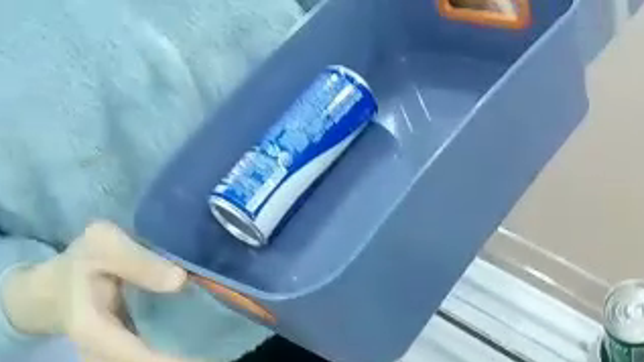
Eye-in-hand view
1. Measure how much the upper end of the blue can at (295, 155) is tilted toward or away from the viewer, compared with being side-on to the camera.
19° away from the viewer
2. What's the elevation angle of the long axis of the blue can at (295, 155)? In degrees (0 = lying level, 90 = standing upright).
1°
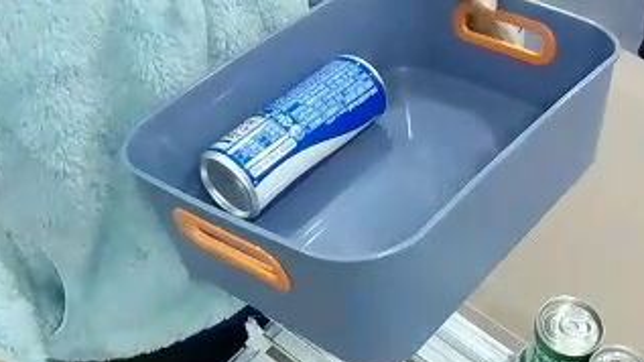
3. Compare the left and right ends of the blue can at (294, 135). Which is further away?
The right end
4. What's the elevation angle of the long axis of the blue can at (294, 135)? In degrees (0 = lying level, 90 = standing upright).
1°
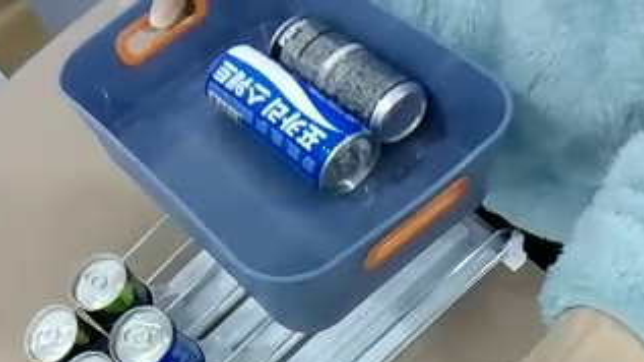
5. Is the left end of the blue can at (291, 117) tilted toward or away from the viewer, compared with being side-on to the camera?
Away from the viewer
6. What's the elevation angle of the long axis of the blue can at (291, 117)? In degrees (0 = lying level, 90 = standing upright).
3°
